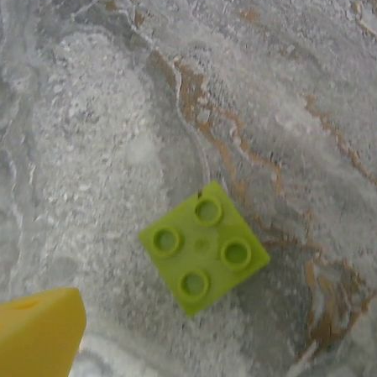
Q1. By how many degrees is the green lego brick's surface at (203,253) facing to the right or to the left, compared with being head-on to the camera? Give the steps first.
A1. Normal (right, down, forward): [-0.21, -0.15, -0.97]
Result: 10° left

